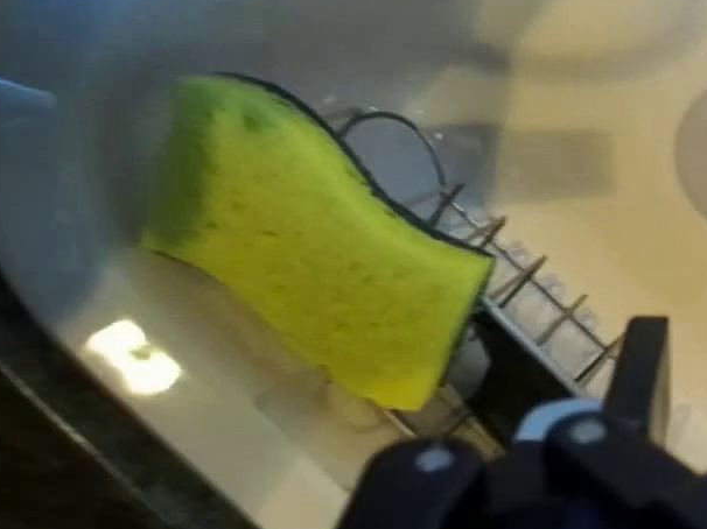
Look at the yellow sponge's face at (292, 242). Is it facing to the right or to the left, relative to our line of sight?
Left
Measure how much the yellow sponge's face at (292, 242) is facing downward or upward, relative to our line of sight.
Down by 19°
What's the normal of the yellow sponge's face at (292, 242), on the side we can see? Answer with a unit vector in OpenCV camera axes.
(-0.53, 0.28, -0.80)
